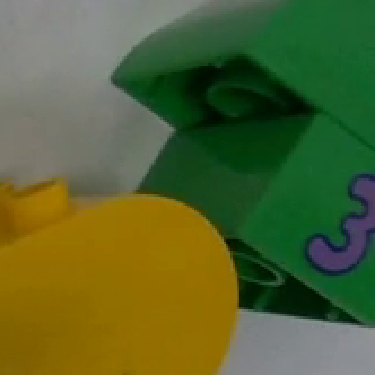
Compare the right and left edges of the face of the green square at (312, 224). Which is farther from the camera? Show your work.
Normal (right, down, forward): (0.56, 0.04, -0.83)
Result: Right
